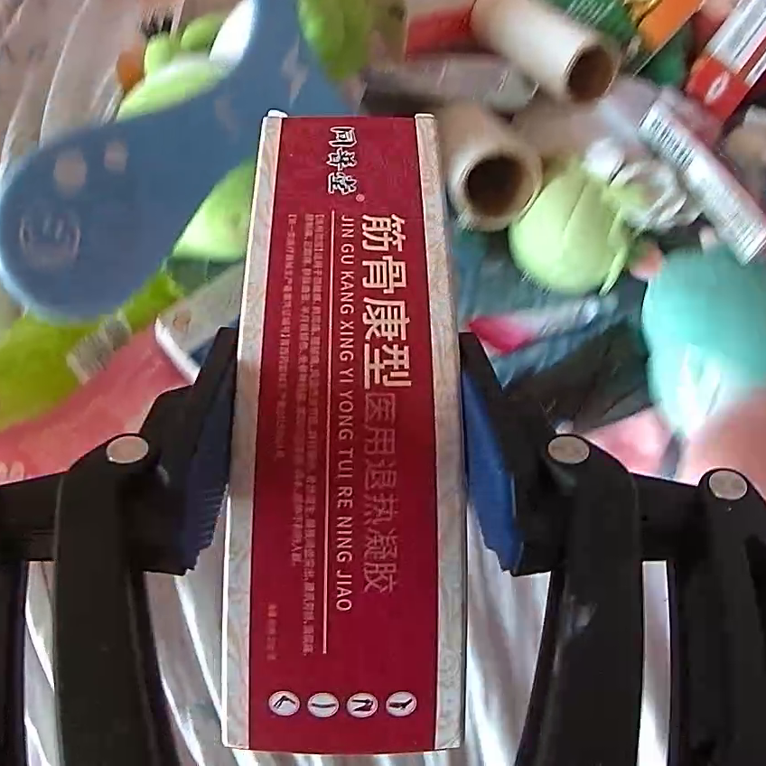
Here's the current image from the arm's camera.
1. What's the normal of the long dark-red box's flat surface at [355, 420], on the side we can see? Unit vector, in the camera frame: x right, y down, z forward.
x=0.04, y=-0.30, z=-0.95
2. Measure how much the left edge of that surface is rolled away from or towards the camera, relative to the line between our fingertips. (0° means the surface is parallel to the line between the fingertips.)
2° away from the camera
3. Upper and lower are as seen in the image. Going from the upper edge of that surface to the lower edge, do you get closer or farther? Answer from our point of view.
Closer
